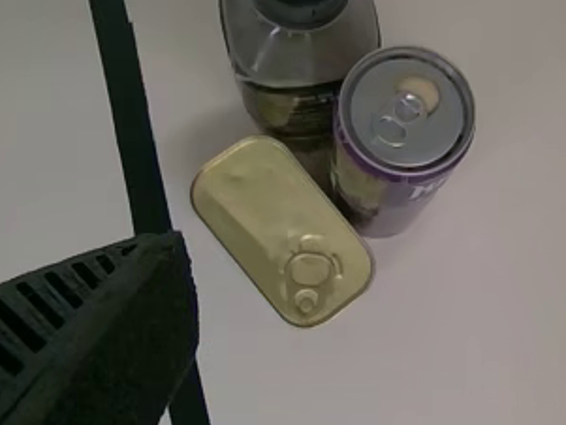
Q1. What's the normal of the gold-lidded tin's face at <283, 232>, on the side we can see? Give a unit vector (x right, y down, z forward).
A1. x=-0.07, y=-0.15, z=-0.99

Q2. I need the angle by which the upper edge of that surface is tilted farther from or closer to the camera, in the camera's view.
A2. farther from the camera by 7 degrees

